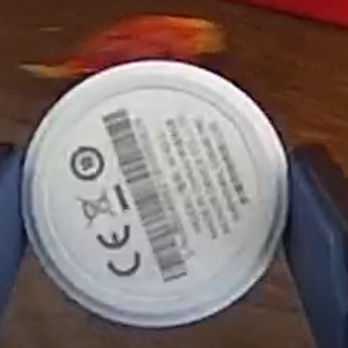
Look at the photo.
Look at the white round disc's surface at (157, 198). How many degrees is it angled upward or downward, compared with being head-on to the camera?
up by 1°
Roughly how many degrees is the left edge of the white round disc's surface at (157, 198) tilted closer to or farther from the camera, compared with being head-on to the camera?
farther by 6°
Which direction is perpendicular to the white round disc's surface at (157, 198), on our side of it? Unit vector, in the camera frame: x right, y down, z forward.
x=-0.08, y=-0.04, z=-1.00
